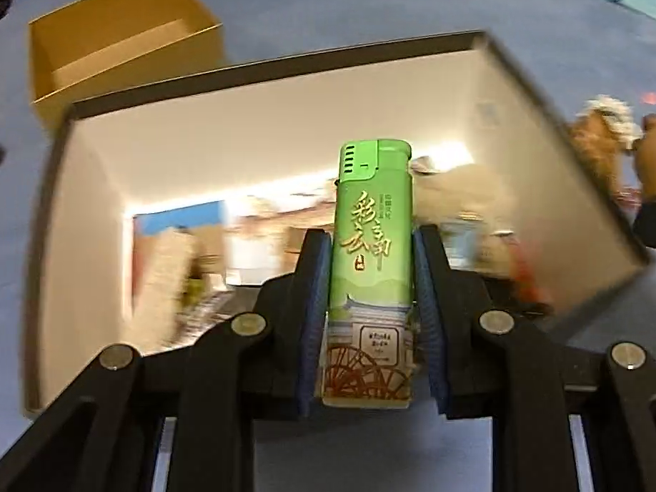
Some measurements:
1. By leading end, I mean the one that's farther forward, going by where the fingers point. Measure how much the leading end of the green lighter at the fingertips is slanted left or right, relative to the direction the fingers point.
3° right
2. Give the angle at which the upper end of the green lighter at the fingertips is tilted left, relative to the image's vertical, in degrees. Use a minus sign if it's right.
-2
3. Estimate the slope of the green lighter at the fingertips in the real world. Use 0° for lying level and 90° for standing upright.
6°
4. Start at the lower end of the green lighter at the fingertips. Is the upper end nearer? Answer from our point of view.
No
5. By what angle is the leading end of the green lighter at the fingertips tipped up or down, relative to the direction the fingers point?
36° up
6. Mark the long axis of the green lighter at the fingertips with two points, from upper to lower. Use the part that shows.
<376, 138> and <365, 407>
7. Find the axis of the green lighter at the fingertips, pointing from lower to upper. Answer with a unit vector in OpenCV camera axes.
(0.08, -0.92, 0.38)
